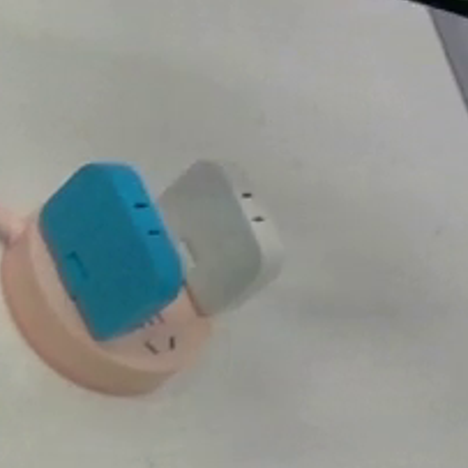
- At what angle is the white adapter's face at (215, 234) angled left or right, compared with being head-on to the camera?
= left by 46 degrees
